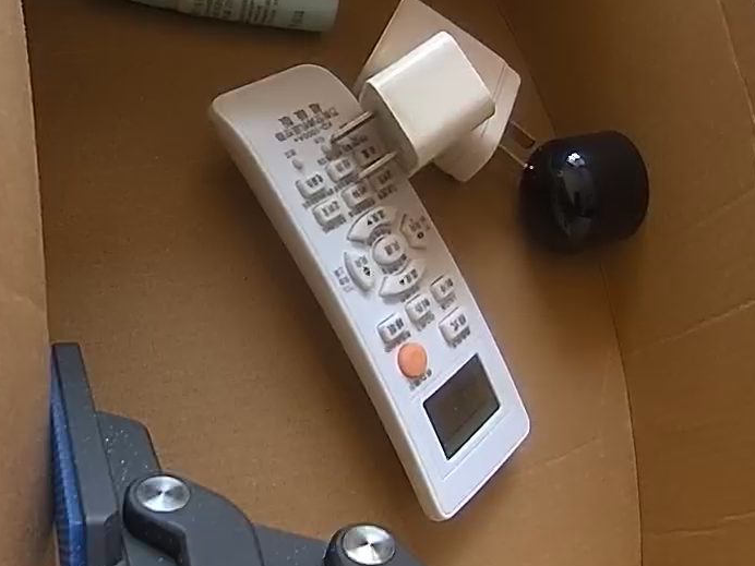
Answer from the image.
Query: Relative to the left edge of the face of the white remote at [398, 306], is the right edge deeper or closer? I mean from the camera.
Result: deeper
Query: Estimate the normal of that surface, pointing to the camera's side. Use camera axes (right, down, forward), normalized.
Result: (0.56, -0.26, -0.79)
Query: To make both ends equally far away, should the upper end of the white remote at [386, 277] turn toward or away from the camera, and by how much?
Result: turn it 5° away from the camera
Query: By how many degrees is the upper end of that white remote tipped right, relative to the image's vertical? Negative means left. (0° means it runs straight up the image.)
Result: -28
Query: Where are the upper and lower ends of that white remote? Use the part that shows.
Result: [259, 68] and [486, 497]
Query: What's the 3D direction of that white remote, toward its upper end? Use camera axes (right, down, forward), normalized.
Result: (-0.50, -0.86, -0.07)
